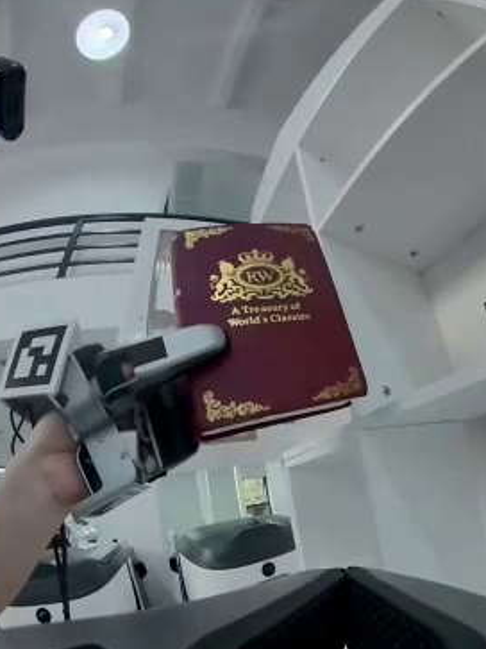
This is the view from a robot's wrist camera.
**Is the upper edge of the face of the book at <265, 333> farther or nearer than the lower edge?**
Farther.

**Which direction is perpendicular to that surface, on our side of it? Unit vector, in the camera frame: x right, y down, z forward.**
[-0.05, -0.52, -0.85]

